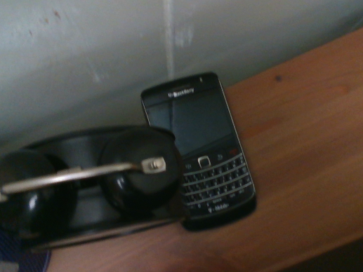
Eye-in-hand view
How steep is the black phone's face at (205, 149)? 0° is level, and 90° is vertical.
1°.
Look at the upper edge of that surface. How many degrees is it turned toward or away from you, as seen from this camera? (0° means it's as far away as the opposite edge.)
Away by 6°.
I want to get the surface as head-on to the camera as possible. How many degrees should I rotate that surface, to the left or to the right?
Turn it left by 5°.
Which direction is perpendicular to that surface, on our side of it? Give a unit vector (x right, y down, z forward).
x=0.03, y=-0.13, z=-0.99
